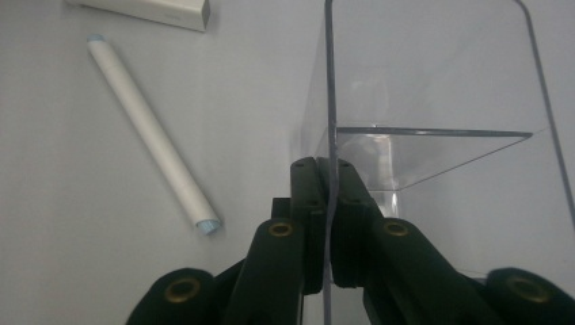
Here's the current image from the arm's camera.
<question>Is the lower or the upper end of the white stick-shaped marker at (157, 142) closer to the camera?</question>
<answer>Lower</answer>
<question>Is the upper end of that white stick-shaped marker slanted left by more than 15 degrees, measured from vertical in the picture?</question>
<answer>Yes</answer>
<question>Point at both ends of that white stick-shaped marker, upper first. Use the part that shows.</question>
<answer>(92, 36) and (212, 231)</answer>
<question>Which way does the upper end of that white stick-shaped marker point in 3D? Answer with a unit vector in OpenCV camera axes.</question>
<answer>(-0.57, -0.80, 0.19)</answer>
